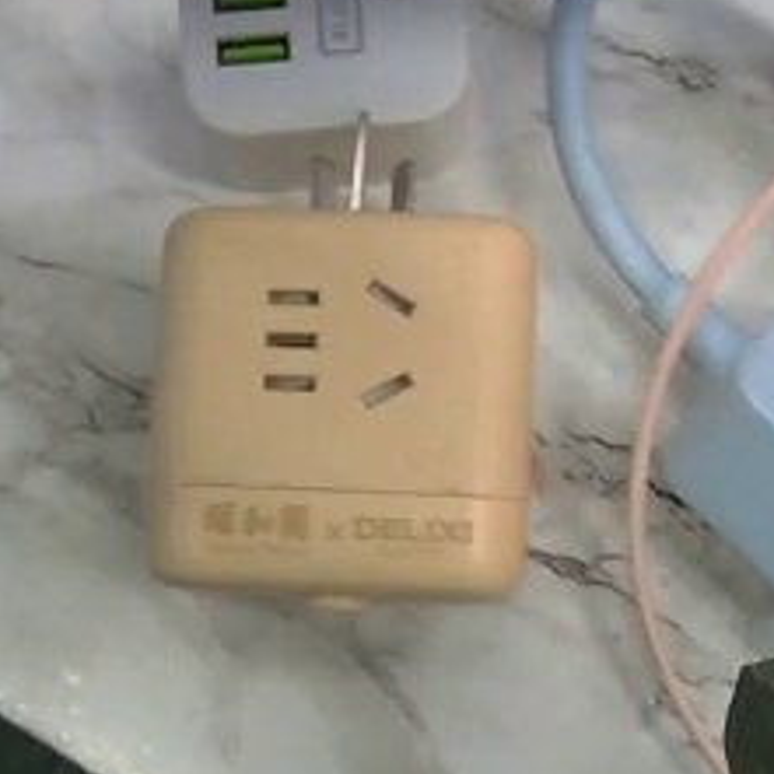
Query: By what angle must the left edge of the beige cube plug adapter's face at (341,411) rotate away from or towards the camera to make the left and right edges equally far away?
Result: Turn it towards the camera by 3 deg
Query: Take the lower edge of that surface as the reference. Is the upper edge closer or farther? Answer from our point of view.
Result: Farther
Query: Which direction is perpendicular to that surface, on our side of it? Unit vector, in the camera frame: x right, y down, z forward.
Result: [-0.02, -0.17, -0.98]
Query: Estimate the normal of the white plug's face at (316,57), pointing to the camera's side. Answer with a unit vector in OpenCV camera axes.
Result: [-0.05, -0.14, -0.99]
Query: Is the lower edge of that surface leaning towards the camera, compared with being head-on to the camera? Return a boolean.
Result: True
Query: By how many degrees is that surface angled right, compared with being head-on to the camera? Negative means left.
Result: -6
